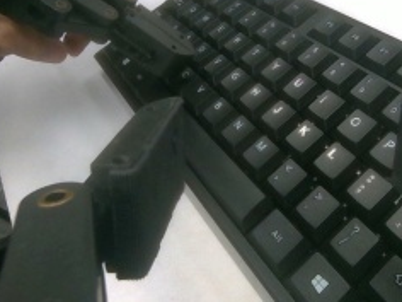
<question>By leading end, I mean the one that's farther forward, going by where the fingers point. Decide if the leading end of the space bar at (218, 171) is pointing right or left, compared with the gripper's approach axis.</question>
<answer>left</answer>
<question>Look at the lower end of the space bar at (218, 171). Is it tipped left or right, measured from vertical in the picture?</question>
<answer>right</answer>
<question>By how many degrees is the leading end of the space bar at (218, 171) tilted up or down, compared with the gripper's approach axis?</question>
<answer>19 deg up</answer>
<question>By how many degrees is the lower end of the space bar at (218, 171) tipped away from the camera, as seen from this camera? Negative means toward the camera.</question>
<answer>-39</answer>
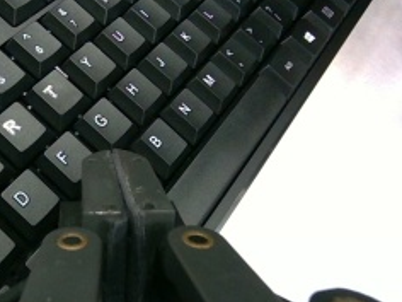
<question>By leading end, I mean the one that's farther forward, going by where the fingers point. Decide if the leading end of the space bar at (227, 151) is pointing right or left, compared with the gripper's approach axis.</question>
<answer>right</answer>
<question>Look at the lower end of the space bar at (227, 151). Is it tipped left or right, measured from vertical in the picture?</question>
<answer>left</answer>
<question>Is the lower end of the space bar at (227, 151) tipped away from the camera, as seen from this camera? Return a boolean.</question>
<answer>false</answer>
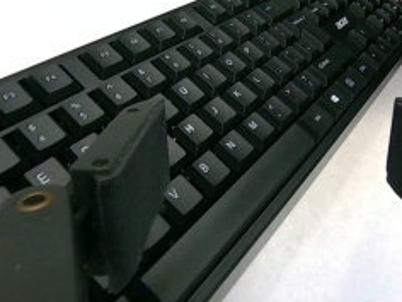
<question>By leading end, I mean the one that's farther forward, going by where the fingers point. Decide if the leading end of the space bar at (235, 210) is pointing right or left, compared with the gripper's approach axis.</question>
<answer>right</answer>
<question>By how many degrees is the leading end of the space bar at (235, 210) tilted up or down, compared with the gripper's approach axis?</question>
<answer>16 deg up</answer>
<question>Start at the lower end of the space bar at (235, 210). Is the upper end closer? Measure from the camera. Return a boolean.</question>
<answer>false</answer>
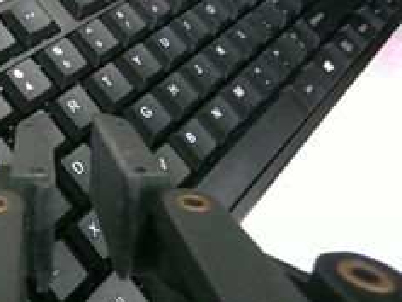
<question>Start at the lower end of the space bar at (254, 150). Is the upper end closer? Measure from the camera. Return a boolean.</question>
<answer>false</answer>
